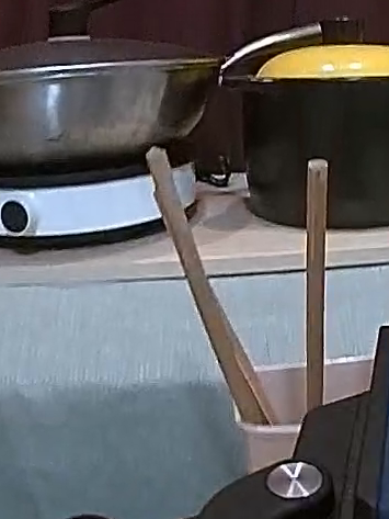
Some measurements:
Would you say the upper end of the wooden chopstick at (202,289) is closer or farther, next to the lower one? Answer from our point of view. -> Closer
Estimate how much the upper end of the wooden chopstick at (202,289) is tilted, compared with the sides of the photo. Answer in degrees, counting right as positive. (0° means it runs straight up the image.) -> -22
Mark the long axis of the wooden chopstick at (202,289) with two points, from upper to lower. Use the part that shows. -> (150,148) and (261,426)
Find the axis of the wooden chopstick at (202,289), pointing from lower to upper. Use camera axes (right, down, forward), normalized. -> [-0.34, -0.87, -0.35]
